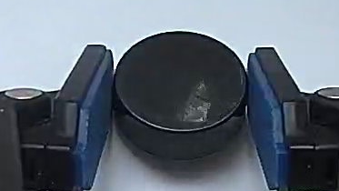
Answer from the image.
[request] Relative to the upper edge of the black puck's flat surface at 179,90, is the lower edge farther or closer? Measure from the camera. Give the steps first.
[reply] Normal (right, down, forward): (0.00, -0.54, -0.84)
Result: Closer.
